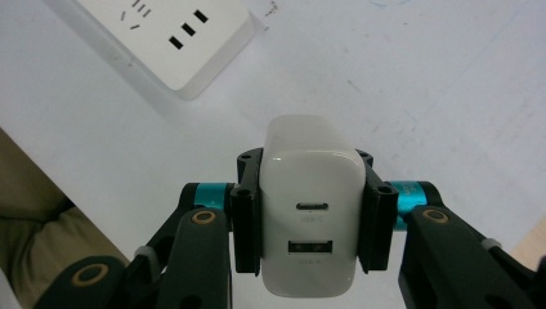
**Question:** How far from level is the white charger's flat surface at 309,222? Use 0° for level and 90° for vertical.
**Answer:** 21°

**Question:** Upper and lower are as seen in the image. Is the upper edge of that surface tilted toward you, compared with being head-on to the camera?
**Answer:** Yes

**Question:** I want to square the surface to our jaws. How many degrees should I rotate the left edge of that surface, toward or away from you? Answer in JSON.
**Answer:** {"turn": "none", "degrees": 0}

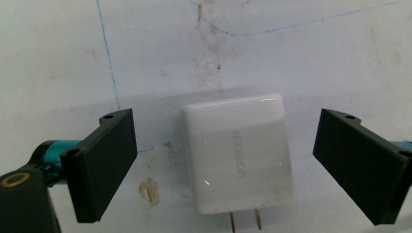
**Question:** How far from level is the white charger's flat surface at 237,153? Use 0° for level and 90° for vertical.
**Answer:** 1°

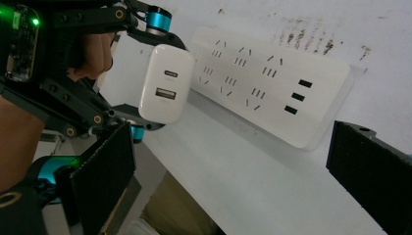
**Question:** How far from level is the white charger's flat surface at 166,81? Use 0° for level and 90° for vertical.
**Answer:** 57°

